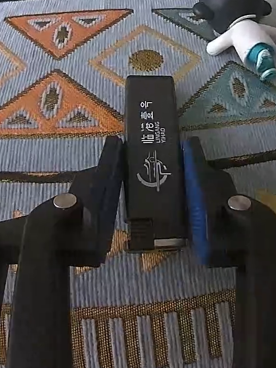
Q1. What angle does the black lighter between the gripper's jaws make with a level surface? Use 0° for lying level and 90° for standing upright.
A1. 1°.

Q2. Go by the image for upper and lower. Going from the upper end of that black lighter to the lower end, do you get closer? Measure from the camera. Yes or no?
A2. Yes.

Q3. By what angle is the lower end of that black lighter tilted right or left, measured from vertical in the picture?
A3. 3° right.

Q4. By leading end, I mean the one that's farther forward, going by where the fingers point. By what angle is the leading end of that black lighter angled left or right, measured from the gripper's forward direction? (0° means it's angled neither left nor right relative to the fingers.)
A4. 3° left.

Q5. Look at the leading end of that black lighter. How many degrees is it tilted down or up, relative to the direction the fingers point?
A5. 34° up.

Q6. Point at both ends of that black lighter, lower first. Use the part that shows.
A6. (158, 250) and (148, 74)

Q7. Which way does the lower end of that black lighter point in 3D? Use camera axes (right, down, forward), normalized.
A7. x=0.03, y=0.95, z=-0.31

